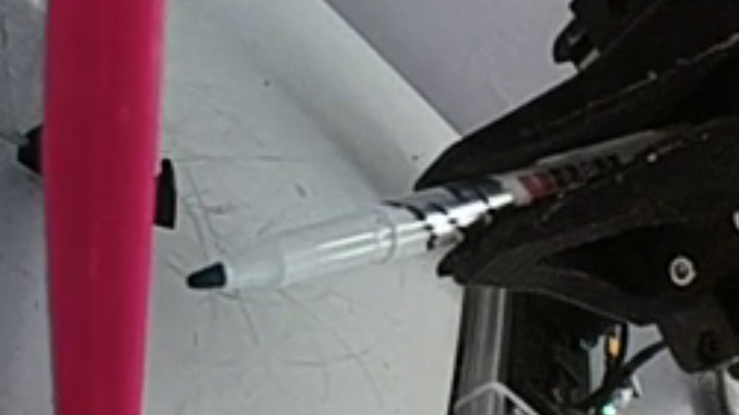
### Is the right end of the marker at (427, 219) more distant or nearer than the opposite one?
more distant

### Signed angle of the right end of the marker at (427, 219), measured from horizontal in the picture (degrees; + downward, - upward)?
-18

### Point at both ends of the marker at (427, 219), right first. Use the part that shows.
(661, 138) and (190, 287)

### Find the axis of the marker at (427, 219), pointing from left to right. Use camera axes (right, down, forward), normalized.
x=0.79, y=-0.22, z=0.57

